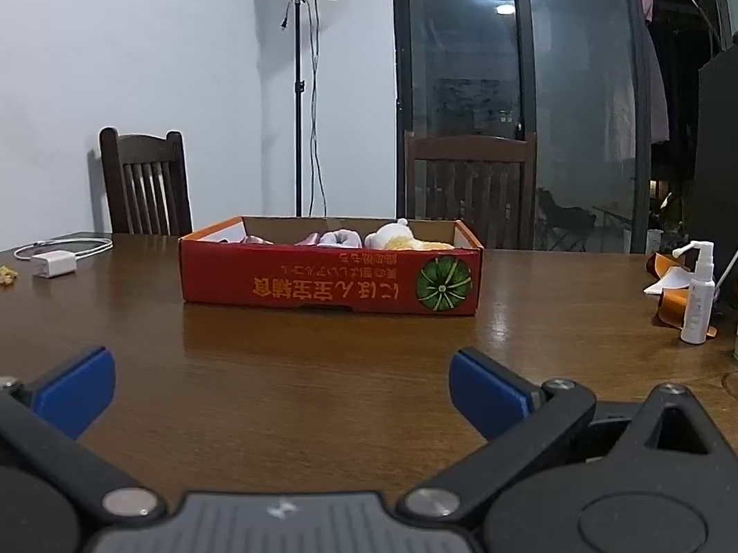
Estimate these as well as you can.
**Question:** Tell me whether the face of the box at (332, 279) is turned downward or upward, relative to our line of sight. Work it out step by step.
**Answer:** Normal (right, down, forward): x=-0.09, y=0.25, z=-0.97
Result: Down

